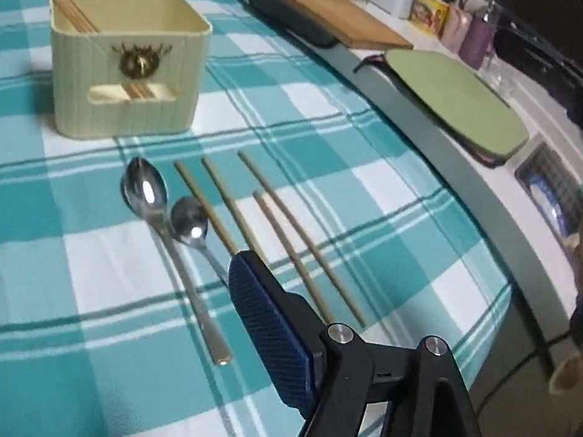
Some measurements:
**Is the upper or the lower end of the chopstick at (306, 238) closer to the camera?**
lower

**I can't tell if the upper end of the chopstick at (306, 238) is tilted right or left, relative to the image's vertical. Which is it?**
left

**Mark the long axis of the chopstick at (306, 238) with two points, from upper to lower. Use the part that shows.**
(239, 151) and (365, 328)

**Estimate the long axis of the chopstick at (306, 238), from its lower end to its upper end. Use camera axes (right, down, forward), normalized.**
(-0.58, -0.74, 0.34)

